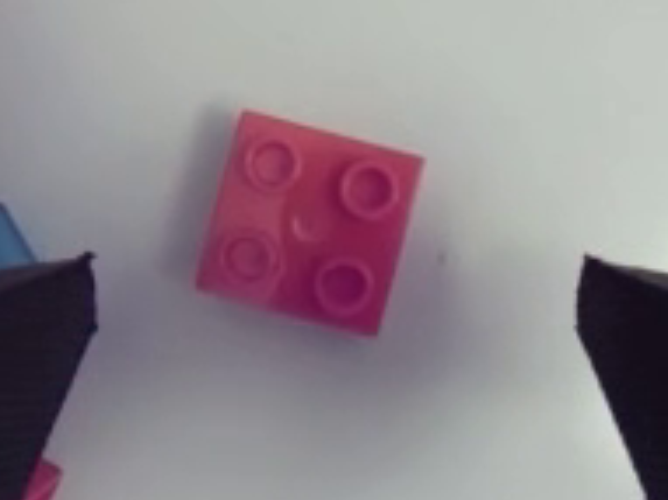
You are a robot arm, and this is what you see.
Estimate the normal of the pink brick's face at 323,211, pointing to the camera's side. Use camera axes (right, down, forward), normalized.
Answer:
x=-0.04, y=0.06, z=-1.00
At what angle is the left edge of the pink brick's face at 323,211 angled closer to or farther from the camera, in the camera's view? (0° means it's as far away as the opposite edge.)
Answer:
3° farther
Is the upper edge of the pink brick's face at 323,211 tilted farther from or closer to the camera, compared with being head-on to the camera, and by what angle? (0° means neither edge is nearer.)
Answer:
1° closer
